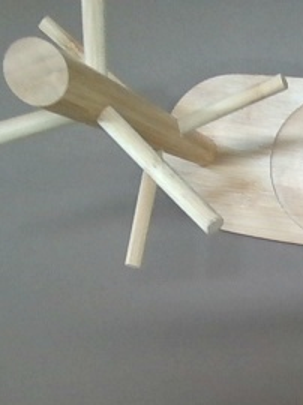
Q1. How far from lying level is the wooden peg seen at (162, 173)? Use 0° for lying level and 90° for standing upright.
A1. 21 degrees

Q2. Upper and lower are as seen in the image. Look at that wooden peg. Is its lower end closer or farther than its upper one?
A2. Closer

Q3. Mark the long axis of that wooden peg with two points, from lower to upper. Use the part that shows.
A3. (216, 230) and (101, 111)

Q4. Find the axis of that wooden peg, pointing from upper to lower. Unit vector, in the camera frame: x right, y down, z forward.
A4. (0.57, 0.62, -0.54)

